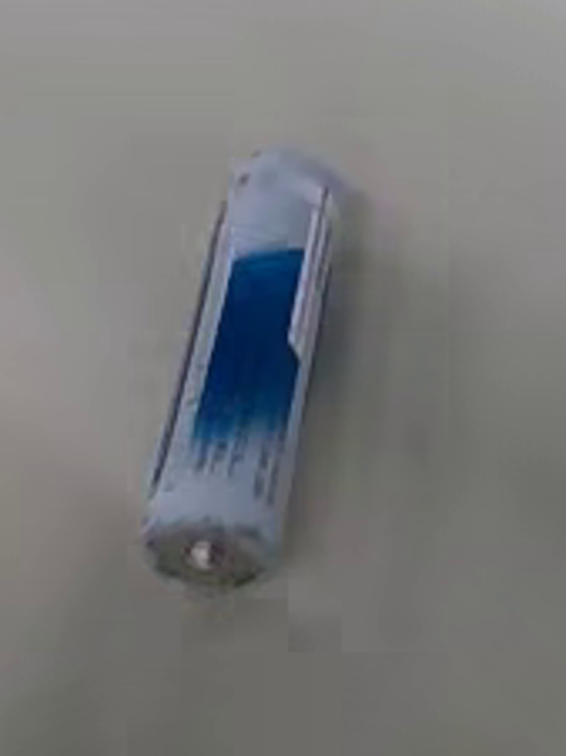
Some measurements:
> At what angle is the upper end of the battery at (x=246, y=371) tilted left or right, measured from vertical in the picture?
right by 11°
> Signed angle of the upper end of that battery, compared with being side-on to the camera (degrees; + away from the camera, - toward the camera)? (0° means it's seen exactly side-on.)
37
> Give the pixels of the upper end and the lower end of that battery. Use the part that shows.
(x=289, y=150) and (x=203, y=586)
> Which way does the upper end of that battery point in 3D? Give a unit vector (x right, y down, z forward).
x=0.14, y=-0.79, z=0.59
